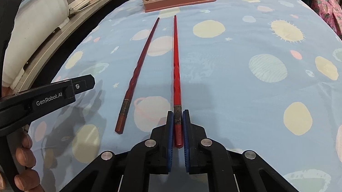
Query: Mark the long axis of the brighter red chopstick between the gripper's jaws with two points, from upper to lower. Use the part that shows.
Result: 175,15 and 178,148
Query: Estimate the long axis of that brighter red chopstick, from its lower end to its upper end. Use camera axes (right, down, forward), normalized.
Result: (0.00, -0.82, 0.57)
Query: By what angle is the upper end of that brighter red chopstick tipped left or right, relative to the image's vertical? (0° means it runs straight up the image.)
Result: left by 2 deg
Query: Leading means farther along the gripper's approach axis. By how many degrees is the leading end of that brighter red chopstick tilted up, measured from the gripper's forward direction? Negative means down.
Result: 34
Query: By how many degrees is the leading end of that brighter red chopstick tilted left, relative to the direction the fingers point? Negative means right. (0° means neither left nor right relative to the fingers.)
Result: 2
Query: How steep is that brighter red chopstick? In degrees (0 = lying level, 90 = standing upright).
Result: 1 deg
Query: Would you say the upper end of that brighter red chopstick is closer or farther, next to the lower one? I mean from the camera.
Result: farther
